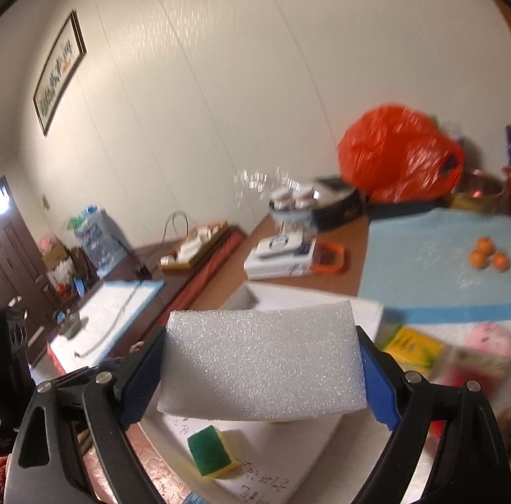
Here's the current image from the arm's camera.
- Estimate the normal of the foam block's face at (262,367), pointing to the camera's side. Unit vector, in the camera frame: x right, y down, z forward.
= x=-0.10, y=-0.58, z=-0.81
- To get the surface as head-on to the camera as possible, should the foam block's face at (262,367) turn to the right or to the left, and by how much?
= turn it 4° right
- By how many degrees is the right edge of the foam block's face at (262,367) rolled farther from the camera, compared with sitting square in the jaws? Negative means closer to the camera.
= -5
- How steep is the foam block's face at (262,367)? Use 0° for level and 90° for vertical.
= 28°
